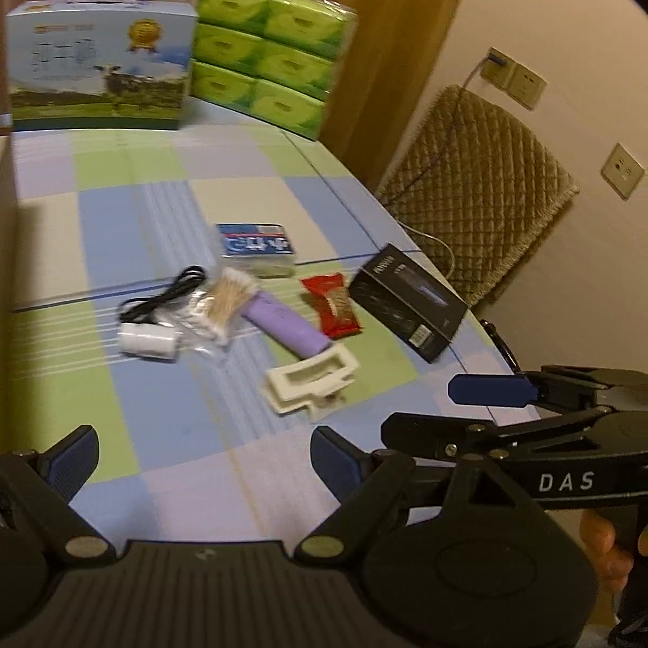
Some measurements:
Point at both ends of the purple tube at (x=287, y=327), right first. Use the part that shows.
(x=324, y=355) and (x=250, y=299)
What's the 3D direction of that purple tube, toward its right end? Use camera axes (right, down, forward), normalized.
x=0.77, y=0.55, z=-0.33
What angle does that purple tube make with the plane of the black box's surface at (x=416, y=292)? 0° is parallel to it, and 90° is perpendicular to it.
10 degrees
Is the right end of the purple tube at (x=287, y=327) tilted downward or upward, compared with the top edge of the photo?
down
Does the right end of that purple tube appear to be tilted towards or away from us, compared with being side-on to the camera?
towards
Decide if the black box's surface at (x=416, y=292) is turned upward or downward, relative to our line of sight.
up
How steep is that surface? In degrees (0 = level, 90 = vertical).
3 degrees
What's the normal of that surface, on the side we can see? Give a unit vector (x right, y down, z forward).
x=0.34, y=-0.61, z=-0.72
